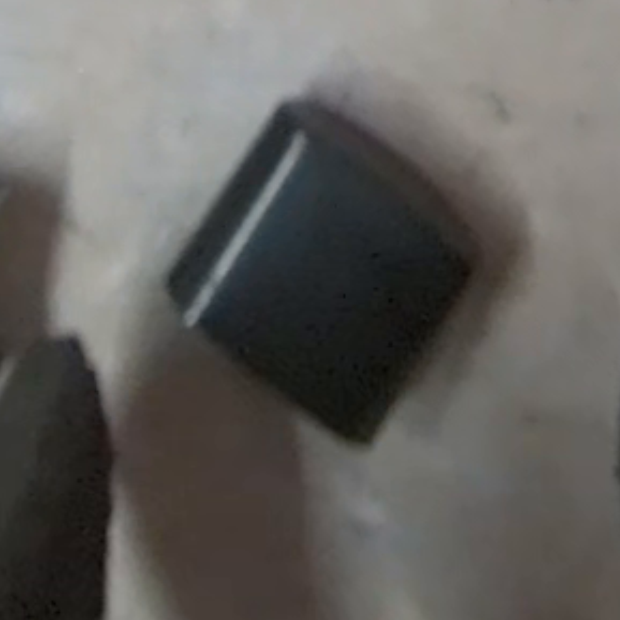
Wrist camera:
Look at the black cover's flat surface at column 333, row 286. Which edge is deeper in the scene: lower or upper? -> the lower edge
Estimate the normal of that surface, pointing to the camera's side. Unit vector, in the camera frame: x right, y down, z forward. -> (-0.06, 0.37, -0.93)
